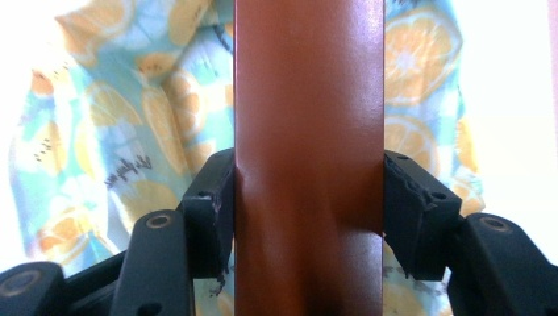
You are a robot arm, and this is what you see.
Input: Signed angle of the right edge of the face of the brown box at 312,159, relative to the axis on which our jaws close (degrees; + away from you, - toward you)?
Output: 1
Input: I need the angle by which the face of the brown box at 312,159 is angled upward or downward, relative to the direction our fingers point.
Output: 17 degrees up
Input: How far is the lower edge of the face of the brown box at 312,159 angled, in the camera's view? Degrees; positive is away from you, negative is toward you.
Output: 1
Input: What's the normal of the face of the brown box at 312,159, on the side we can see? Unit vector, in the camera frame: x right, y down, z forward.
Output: [0.02, 0.01, -1.00]
